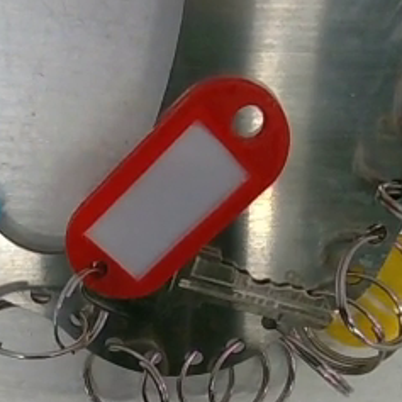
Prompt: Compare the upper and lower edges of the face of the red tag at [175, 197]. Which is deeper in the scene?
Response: The lower edge

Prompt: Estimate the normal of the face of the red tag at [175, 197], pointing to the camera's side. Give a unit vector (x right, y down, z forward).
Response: [0.01, 0.35, -0.94]

